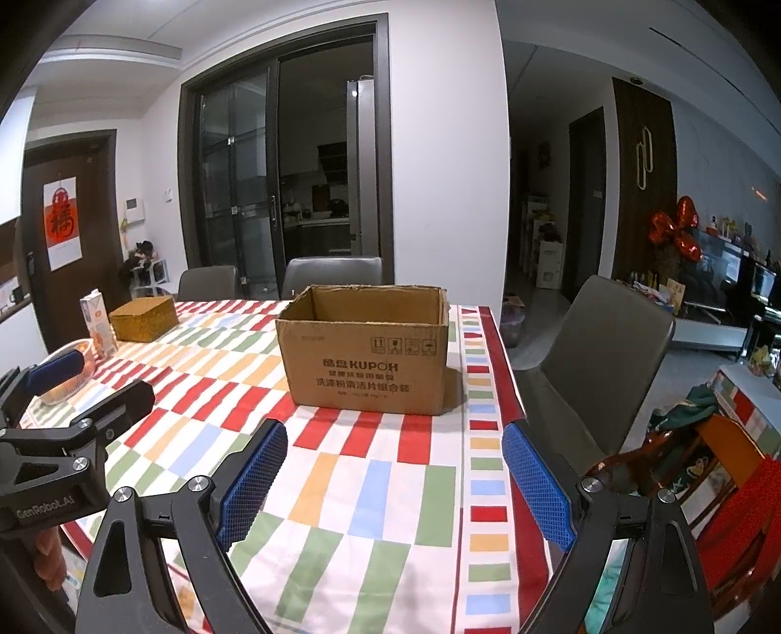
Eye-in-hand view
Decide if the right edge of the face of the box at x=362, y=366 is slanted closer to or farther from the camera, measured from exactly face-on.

Closer

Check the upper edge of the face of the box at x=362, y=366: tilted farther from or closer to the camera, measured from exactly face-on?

Closer

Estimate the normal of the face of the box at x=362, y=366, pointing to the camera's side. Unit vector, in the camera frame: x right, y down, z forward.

(-0.14, 0.43, -0.89)

